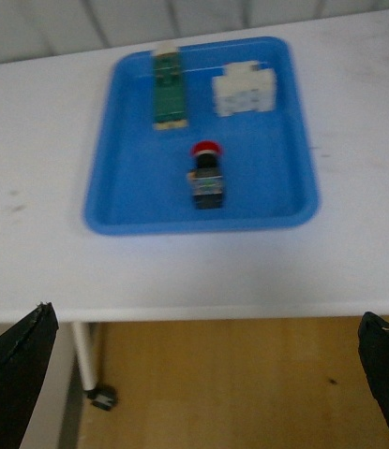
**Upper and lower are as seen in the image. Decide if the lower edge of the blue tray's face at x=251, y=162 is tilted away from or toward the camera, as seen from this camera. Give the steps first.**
Normal (right, down, forward): x=-0.12, y=-0.51, z=-0.85
Result: Toward

